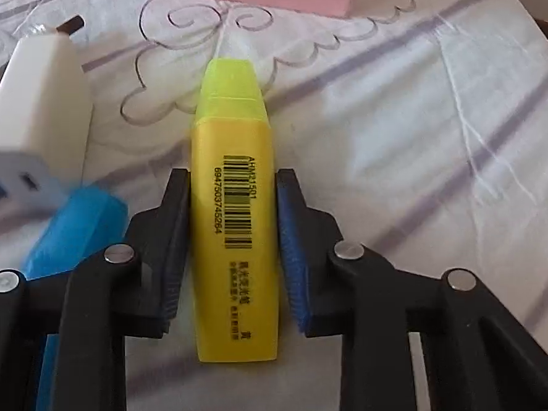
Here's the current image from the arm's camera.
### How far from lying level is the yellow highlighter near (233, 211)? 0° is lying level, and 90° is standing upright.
10 degrees

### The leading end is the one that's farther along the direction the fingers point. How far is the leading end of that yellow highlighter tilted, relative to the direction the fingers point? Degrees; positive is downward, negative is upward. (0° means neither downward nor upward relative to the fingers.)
-44

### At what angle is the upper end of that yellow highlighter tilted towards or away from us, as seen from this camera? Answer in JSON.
{"direction": "away", "degrees": 15}

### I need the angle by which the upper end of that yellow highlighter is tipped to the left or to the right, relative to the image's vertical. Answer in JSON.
{"direction": "left", "degrees": 1}

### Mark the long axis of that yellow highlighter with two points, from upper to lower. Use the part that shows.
(231, 58) and (235, 362)

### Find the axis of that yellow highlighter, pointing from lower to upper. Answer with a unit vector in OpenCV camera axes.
(-0.05, -0.97, 0.23)

